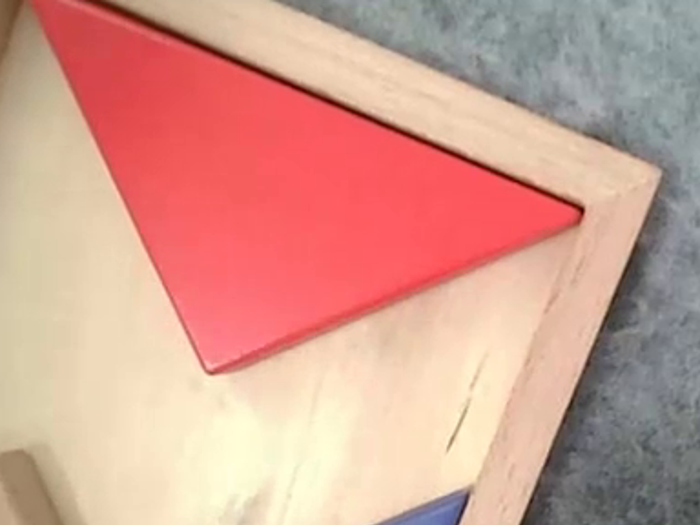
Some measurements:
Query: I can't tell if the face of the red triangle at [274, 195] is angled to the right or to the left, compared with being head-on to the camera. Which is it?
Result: Left.
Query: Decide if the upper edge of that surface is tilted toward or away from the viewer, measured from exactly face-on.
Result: Away.
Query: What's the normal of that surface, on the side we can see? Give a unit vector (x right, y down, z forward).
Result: (-0.23, -0.12, -0.97)
